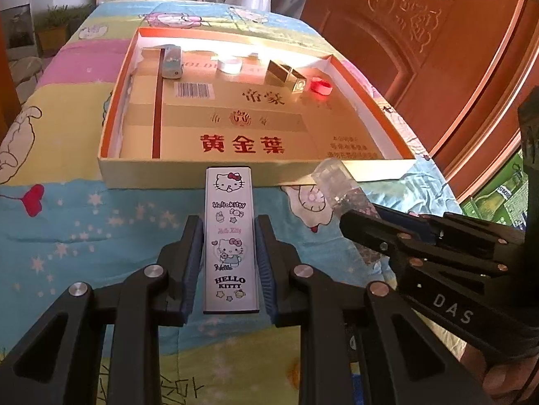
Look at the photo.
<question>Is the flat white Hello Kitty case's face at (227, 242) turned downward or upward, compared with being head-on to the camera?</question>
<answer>up</answer>
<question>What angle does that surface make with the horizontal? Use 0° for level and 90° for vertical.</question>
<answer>11 degrees</answer>
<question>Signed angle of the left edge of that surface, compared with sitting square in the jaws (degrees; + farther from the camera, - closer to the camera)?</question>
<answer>-3</answer>
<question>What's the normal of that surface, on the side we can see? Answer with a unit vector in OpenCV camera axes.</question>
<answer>(0.19, -0.42, -0.89)</answer>
